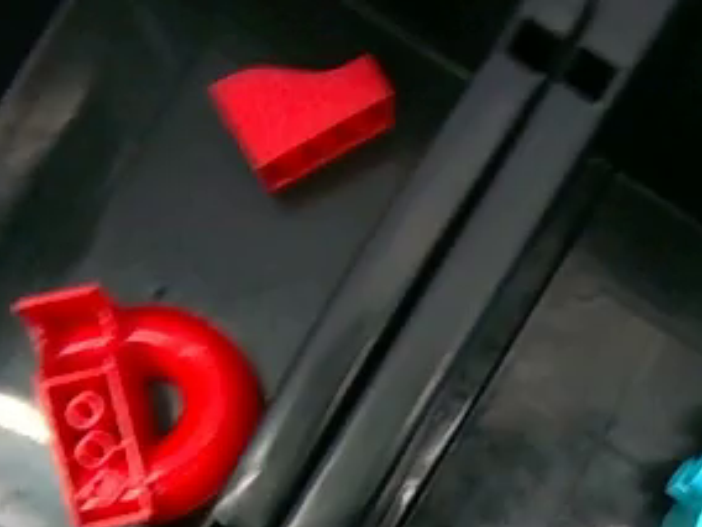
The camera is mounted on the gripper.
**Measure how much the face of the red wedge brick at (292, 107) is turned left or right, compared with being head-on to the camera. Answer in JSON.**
{"direction": "left", "degrees": 7}

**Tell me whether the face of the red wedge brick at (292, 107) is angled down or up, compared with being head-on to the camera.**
up

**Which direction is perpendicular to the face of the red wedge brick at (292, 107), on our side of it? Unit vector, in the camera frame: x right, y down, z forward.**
[-0.07, -0.35, -0.93]

